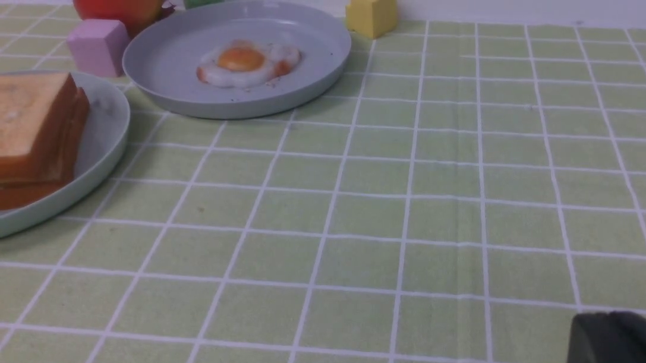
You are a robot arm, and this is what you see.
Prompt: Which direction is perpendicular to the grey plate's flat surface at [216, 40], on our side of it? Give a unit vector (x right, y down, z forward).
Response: x=-0.08, y=-0.75, z=-0.65

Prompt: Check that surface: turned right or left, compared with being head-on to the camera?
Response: Left

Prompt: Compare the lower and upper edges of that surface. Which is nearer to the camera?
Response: The lower edge

